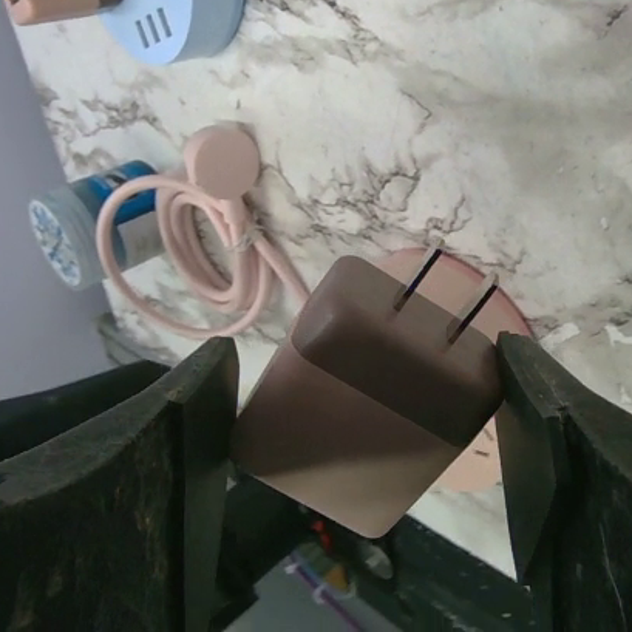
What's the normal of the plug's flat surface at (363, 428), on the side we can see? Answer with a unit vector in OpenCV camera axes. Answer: [-0.18, 0.42, -0.89]
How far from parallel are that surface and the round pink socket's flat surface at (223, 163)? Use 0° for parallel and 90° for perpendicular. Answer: 43°
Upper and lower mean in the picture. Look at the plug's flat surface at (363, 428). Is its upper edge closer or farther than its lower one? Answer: closer
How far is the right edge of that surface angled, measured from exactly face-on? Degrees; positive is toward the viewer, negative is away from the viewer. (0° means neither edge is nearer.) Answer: 8
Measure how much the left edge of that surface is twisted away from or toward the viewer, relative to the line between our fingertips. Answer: away by 4°
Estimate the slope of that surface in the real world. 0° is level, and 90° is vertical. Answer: 39°
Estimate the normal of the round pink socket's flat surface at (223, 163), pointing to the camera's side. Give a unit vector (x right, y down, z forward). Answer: [0.54, 0.36, -0.76]
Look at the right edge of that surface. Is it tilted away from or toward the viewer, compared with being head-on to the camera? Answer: away
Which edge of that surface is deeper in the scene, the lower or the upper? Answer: lower
